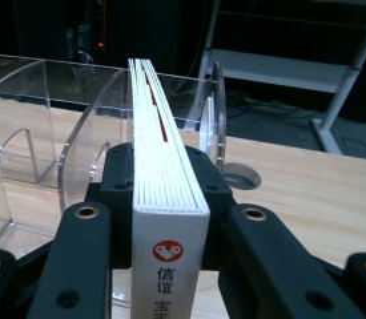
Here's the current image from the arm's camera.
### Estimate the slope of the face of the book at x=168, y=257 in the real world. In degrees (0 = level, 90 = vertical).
78°.

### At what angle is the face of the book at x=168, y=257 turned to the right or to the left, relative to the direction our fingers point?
Right by 1°.

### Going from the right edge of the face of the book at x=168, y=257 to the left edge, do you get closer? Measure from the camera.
Yes.

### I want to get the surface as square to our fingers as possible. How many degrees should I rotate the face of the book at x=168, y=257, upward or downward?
Turn it up by 7°.

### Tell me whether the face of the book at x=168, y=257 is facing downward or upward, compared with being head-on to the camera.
Down.

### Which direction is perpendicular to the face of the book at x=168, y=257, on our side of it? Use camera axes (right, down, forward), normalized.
[0.18, 0.43, -0.89]

